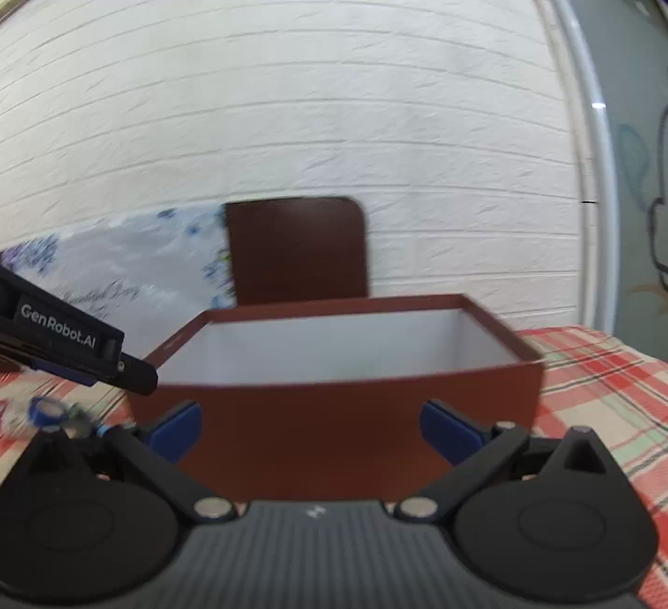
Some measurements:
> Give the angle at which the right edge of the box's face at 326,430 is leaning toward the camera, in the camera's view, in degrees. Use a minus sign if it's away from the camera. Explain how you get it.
Normal (right, down, forward): (-0.07, 0.27, -0.96)
Result: 6
